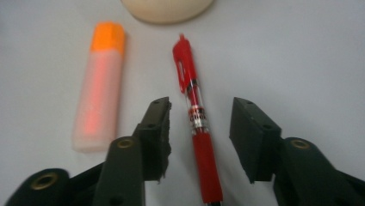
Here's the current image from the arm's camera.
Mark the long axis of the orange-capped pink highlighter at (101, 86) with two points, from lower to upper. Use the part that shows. (91, 151) and (111, 21)
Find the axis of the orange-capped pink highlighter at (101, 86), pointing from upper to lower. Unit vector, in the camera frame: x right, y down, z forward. [0.07, 0.88, -0.46]
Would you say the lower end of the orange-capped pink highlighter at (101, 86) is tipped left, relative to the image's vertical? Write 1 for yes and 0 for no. 1
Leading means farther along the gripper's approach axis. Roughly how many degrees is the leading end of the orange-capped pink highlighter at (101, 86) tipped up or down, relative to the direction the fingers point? 44 degrees up
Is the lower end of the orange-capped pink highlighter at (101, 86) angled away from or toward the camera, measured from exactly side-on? toward the camera
